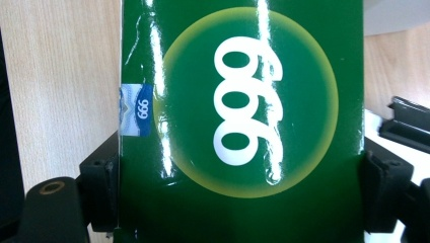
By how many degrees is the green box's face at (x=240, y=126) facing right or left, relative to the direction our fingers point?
1° right
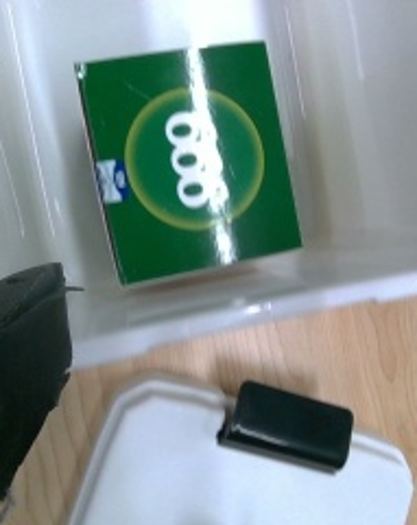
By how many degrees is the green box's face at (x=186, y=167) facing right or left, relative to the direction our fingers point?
9° right
